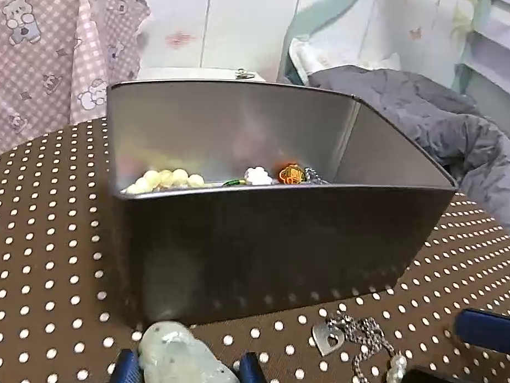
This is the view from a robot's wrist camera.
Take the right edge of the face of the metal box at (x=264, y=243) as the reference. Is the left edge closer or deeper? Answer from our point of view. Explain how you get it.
Normal (right, down, forward): (0.34, 0.60, -0.73)
Result: Closer
